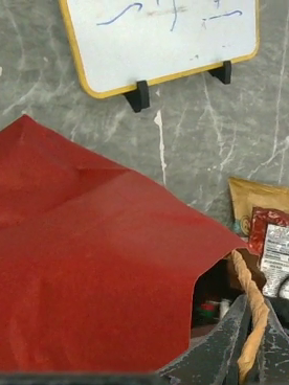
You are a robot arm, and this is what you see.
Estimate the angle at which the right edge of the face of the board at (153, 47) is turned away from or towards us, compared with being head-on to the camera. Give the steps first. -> Normal (right, down, forward): [0.61, 0.26, -0.75]
Result: 39 degrees away.
